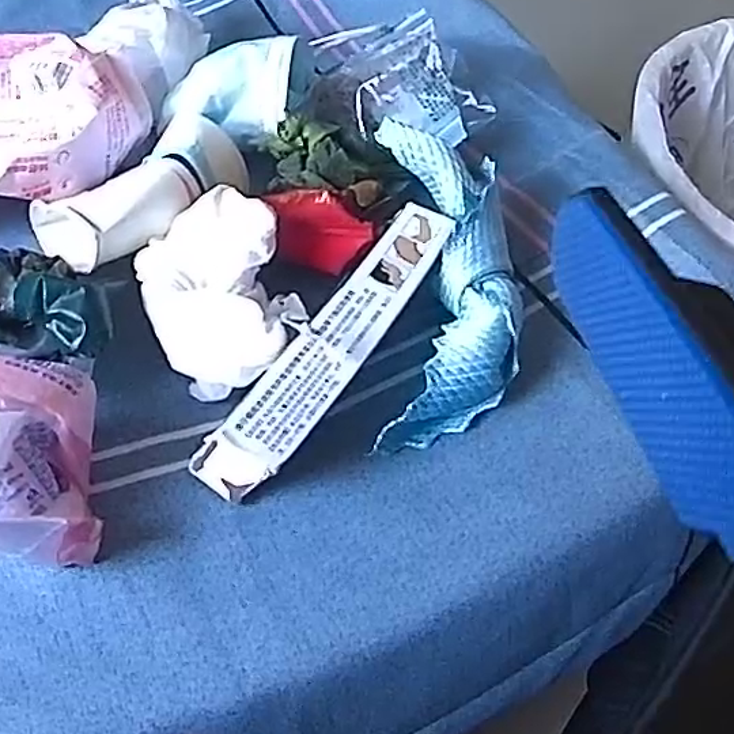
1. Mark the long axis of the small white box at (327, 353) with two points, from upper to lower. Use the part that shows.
(437, 211) and (209, 487)
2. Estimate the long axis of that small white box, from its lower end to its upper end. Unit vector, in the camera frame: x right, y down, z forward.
[0.51, -0.69, 0.51]
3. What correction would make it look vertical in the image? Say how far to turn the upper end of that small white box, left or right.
Turn it left by 40°
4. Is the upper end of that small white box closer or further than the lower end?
Further
